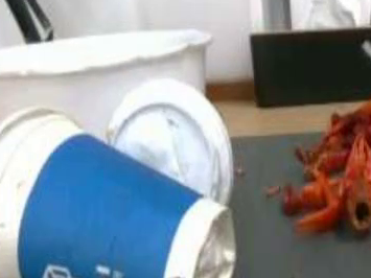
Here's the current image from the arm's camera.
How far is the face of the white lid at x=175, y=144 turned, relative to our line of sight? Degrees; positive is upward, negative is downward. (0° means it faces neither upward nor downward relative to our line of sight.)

3

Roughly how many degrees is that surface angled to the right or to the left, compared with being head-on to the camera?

To the left by 8 degrees

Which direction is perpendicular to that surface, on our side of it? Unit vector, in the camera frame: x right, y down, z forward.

x=-0.12, y=-0.06, z=-0.99

